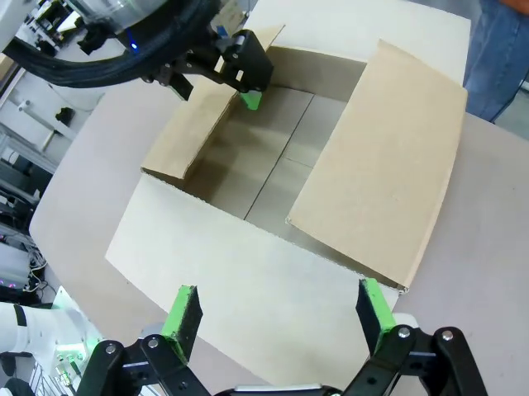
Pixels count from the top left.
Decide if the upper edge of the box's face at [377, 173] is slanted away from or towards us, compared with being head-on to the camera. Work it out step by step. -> Normal (right, down, forward): (-0.05, -0.24, -0.97)
Result: Away from us
